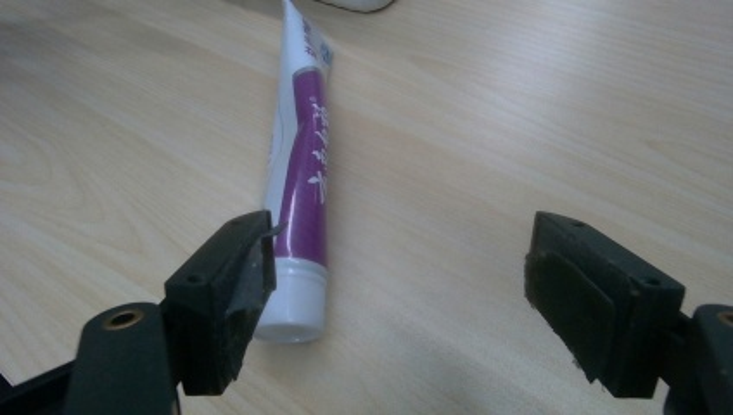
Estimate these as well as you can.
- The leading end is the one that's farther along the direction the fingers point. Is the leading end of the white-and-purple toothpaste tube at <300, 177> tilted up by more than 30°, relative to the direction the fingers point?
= yep
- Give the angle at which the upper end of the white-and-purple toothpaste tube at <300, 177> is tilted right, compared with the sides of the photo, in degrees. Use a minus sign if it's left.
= 0
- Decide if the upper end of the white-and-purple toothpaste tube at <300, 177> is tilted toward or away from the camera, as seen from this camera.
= away
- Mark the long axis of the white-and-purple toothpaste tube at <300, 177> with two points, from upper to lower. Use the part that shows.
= <301, 2> and <300, 341>
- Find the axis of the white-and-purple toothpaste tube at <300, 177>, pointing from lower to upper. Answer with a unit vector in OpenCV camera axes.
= (-0.09, -0.85, 0.52)
